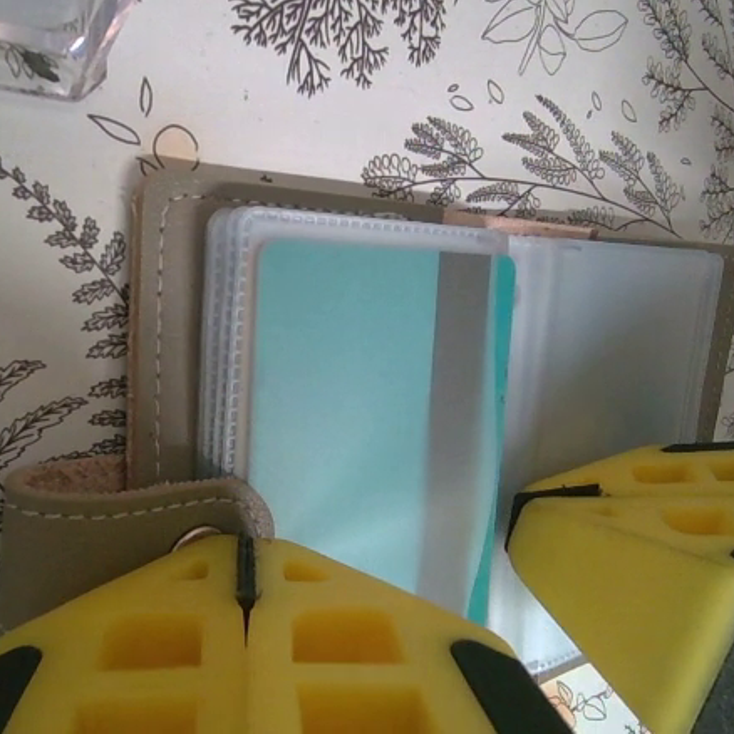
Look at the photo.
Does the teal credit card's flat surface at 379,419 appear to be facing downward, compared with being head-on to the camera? Yep.
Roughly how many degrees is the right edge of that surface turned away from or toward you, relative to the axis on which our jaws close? 28 degrees away from me.
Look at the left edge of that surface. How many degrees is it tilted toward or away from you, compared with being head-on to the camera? 41 degrees toward me.
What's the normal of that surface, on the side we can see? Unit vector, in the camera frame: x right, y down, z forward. (0.63, 0.15, -0.76)
